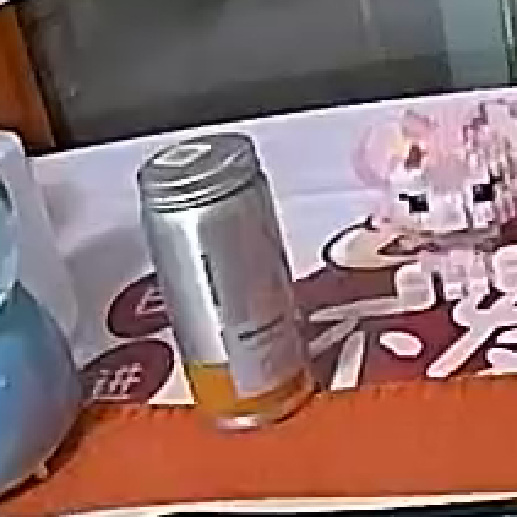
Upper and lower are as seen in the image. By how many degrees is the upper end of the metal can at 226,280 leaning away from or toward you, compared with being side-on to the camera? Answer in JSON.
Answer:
{"direction": "toward", "degrees": 20}
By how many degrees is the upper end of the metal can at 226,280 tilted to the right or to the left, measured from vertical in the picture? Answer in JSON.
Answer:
{"direction": "left", "degrees": 17}
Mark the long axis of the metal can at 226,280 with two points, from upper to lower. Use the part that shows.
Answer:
185,138 and 270,421
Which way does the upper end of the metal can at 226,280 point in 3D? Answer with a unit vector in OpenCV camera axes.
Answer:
[-0.28, -0.90, -0.33]
